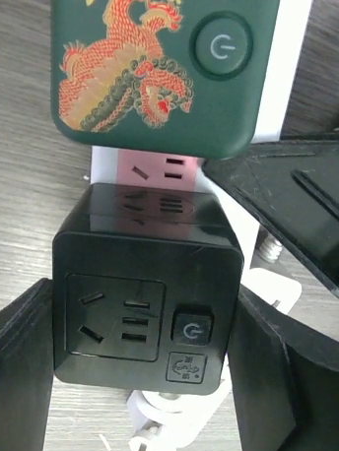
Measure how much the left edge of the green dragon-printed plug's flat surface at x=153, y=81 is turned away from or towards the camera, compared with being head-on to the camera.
Away by 4 degrees
